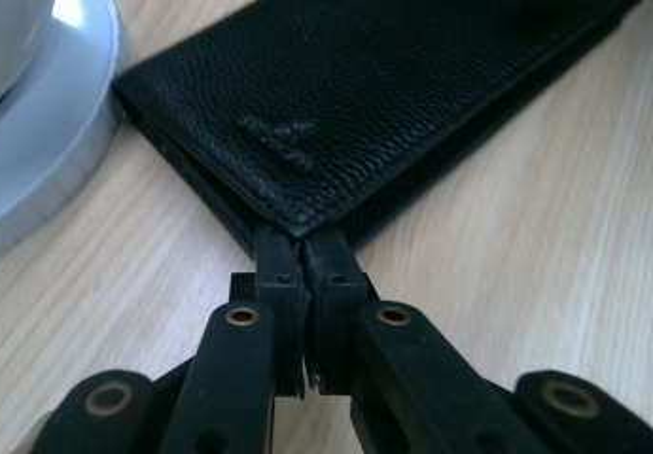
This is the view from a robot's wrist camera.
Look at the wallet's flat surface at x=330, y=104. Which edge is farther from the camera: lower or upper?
The upper edge

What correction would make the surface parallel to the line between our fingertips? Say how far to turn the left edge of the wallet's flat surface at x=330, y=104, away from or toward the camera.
Turn it toward the camera by 2°

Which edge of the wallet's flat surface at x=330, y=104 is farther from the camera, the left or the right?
The right edge

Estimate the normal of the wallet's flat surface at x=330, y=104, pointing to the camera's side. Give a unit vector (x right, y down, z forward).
x=0.12, y=-0.49, z=-0.87

